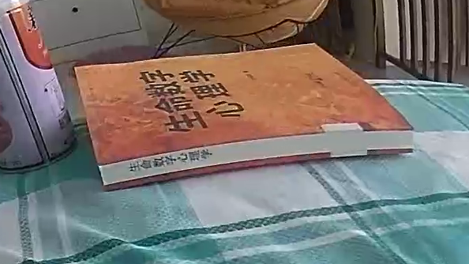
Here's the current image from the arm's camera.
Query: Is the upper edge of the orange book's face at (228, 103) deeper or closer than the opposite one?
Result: deeper
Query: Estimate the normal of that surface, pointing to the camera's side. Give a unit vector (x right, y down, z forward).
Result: (-0.02, -0.87, -0.50)
